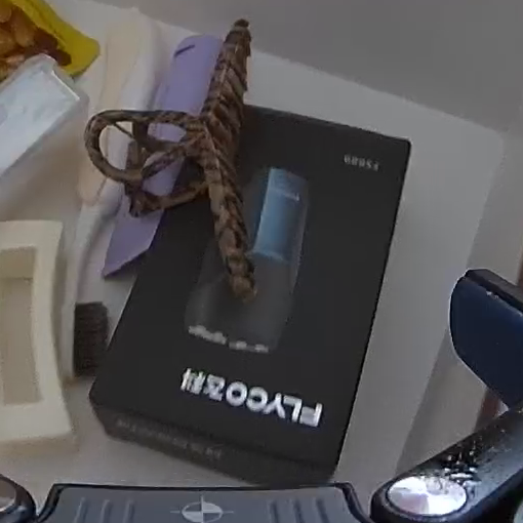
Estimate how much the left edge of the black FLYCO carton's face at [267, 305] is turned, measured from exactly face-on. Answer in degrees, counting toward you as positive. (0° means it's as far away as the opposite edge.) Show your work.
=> Normal (right, down, forward): x=0.03, y=-0.44, z=-0.90
Result: 2
